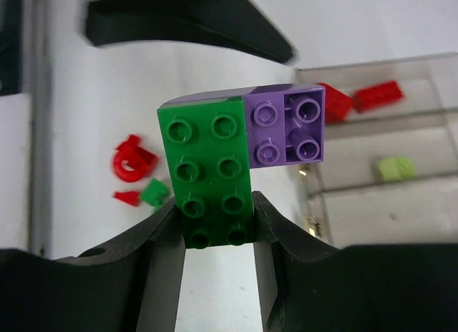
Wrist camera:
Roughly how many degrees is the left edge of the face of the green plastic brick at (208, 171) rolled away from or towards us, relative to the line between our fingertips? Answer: 1 degree towards
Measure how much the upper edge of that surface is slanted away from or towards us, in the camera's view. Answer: 23 degrees towards
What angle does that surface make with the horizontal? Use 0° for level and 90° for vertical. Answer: 36 degrees
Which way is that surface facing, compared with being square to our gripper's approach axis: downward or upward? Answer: up
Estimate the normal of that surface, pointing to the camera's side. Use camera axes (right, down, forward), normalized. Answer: [0.01, 0.38, -0.92]
